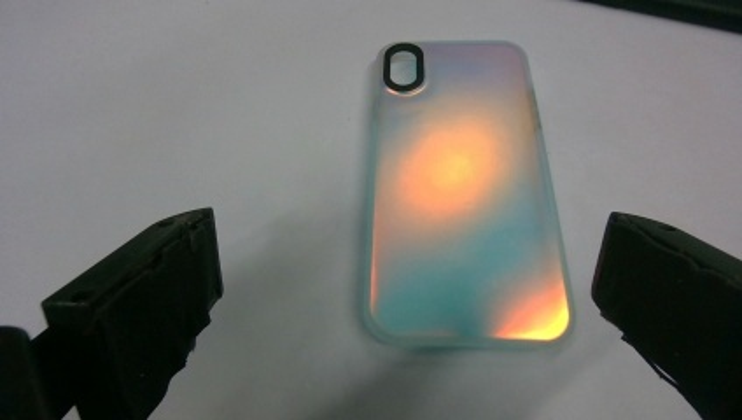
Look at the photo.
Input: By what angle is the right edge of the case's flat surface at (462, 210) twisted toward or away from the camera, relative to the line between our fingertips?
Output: 2 degrees toward the camera
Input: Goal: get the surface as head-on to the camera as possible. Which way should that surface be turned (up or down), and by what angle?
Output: Turn it 26 degrees down
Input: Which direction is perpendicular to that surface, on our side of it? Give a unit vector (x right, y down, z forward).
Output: [-0.04, -0.44, -0.90]
